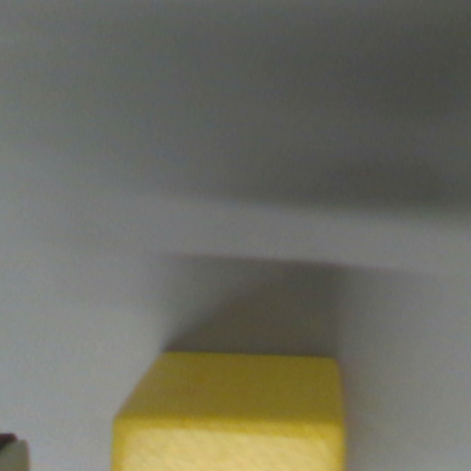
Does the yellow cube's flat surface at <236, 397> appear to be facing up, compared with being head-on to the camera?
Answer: Yep.
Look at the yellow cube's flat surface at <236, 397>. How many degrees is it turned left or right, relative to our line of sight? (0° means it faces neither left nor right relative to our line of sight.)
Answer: Right by 3°.
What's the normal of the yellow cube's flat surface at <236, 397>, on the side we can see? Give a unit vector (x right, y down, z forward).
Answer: (0.02, -0.99, -0.13)
